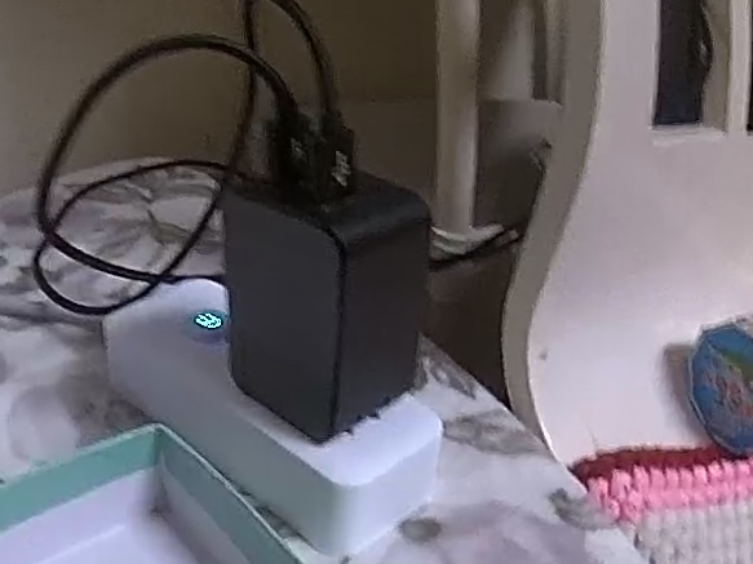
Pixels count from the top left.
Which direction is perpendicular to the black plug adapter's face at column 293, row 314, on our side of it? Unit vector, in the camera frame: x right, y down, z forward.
x=-0.60, y=0.33, z=-0.73
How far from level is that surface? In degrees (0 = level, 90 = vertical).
89 degrees
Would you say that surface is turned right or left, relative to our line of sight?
left
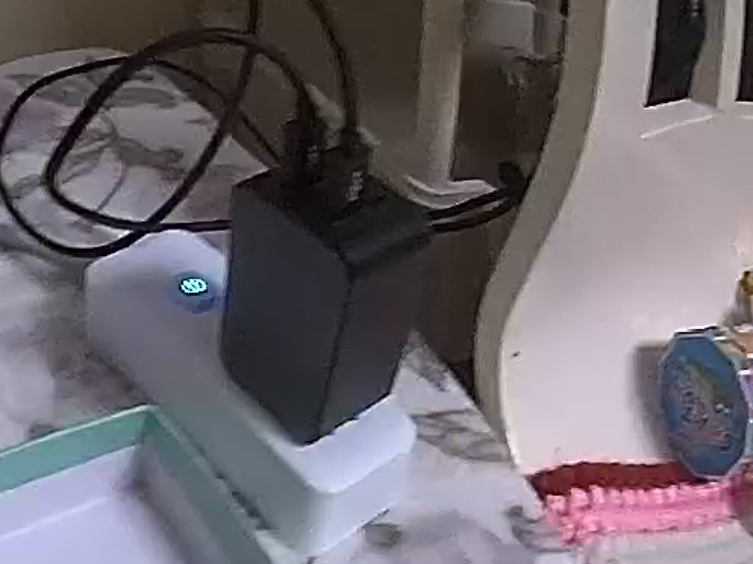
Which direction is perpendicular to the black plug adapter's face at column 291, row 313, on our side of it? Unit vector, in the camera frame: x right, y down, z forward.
x=-0.60, y=0.35, z=-0.72
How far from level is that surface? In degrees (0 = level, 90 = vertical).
90 degrees
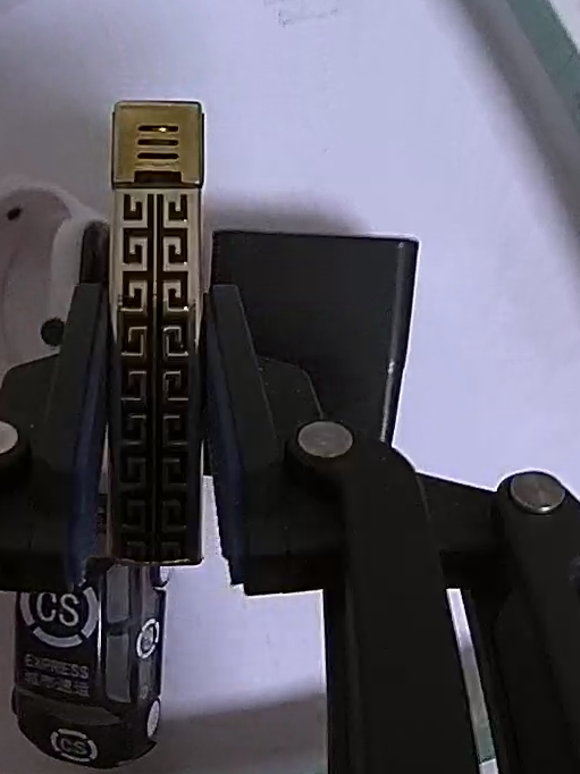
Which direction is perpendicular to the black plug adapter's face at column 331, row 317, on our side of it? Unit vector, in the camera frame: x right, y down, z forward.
x=-0.06, y=0.07, z=-1.00
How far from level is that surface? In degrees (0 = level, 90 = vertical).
6 degrees
